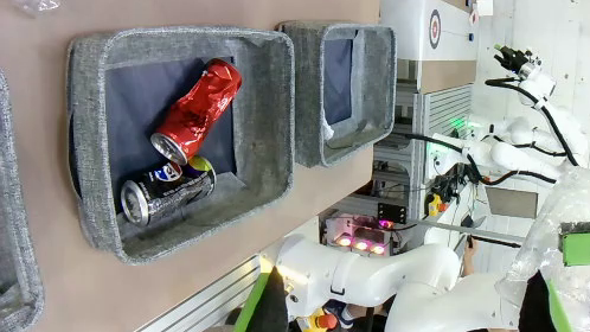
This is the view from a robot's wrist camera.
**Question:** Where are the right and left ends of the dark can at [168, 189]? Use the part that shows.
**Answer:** [214, 172] and [122, 207]

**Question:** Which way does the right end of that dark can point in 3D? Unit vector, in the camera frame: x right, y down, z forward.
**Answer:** x=0.56, y=-0.24, z=0.79

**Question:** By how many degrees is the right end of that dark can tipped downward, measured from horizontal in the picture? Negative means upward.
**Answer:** -21

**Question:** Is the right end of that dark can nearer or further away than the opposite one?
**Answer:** Further away

